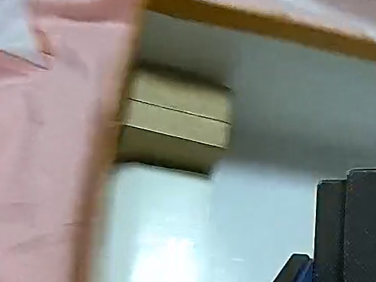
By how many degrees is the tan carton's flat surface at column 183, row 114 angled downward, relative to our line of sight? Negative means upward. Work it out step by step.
Normal (right, down, forward): [0.20, -0.49, -0.85]
Result: -32
